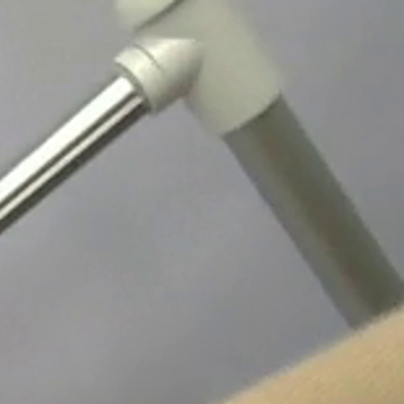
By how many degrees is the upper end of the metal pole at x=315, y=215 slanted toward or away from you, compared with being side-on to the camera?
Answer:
25 degrees toward
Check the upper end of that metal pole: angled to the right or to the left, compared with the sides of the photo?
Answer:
Left
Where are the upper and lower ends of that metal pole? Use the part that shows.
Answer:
x=254, y=115 and x=376, y=315
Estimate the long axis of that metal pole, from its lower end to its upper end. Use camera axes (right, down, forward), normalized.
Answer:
(-0.51, -0.78, -0.37)
